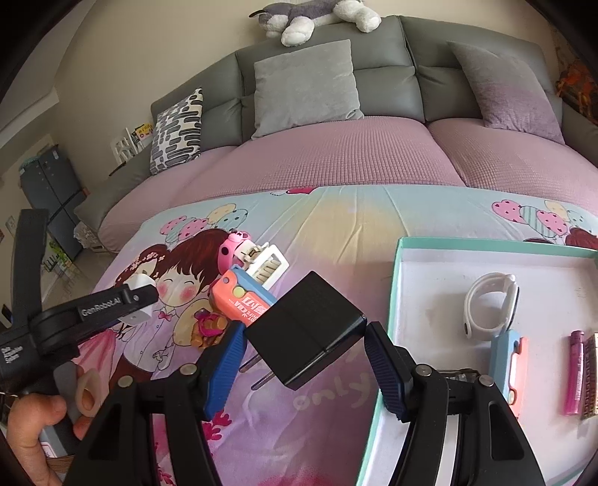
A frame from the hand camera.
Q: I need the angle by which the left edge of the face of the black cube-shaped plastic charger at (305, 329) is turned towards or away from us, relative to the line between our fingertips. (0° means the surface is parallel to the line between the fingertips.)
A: 15 degrees away.
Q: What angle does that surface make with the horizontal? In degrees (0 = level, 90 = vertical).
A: 7 degrees.
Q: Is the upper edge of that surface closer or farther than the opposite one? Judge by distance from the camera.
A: Farther.
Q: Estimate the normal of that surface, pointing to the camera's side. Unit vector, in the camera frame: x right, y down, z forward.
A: (-0.27, -0.63, -0.72)
